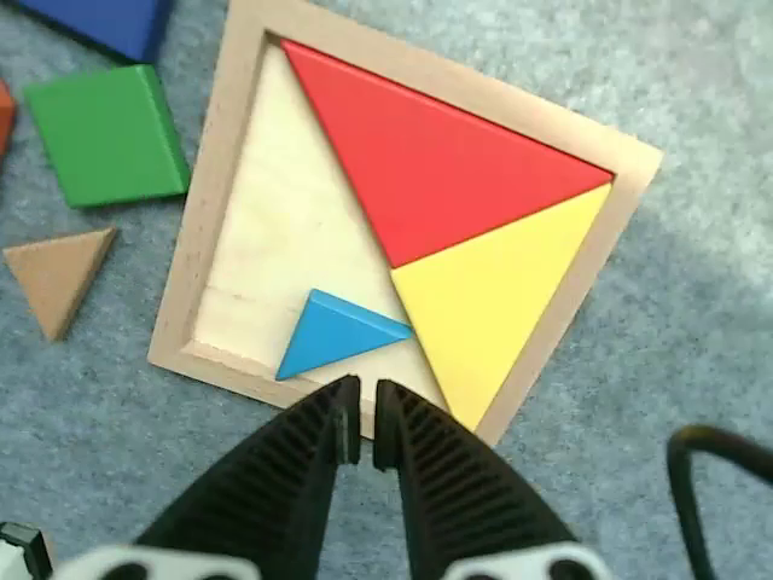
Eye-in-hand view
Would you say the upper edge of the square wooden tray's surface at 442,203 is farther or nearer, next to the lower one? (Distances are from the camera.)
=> nearer
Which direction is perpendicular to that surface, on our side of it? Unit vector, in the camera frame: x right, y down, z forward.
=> [-0.03, 0.37, -0.93]
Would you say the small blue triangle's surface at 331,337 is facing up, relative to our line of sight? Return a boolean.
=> false
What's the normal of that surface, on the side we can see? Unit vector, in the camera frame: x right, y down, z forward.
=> [-0.05, 0.39, -0.92]
